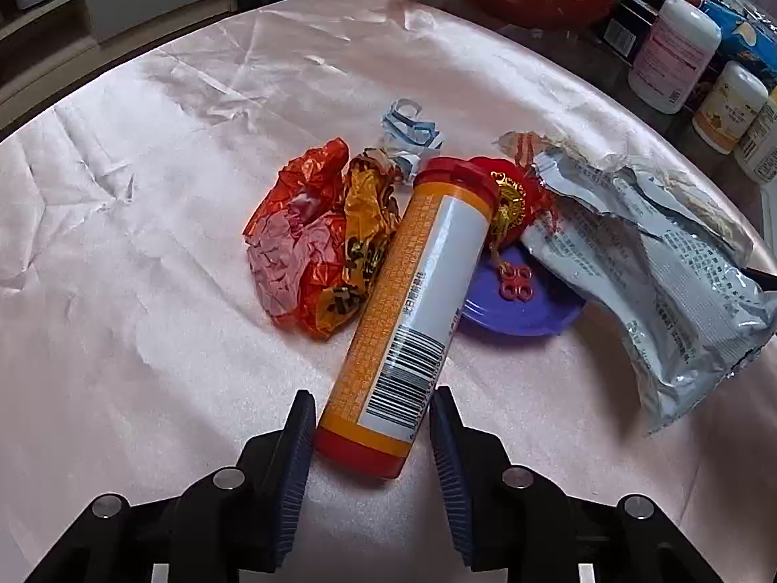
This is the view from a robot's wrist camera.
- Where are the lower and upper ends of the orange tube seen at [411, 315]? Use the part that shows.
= [351, 471] and [467, 157]
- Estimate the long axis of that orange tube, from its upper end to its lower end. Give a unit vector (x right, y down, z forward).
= (-0.35, 0.91, -0.23)
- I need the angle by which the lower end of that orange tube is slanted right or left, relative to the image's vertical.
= left by 20°
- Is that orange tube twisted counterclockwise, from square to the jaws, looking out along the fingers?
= no
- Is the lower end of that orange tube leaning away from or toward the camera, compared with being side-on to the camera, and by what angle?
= toward by 13°
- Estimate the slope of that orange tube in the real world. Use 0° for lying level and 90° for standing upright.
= 17°
